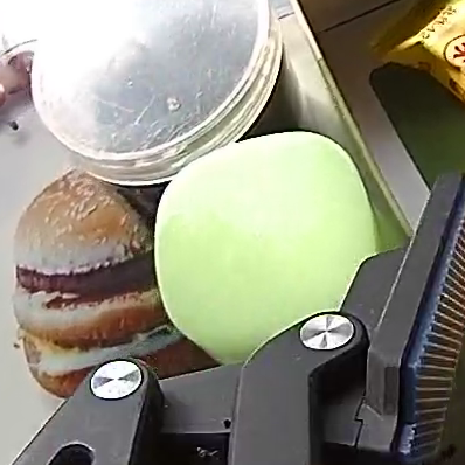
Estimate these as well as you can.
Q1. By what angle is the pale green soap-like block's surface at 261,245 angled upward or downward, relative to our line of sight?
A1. up by 25°

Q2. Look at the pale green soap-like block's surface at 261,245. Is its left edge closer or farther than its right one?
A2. farther

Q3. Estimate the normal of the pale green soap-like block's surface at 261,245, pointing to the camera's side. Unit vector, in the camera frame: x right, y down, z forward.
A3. x=-0.35, y=-0.42, z=-0.84

